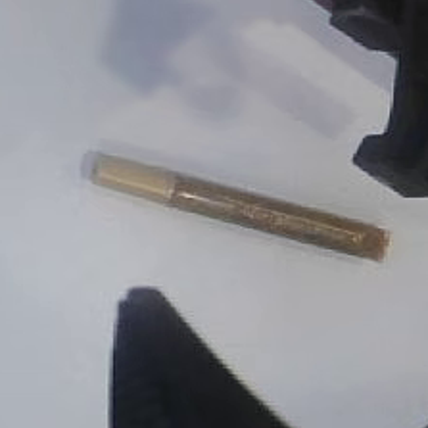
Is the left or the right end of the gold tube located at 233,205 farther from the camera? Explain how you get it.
Ends: left 92,166; right 387,247
Axis, right to left (right, down, forward): (-0.91, -0.24, -0.35)
Result: Right
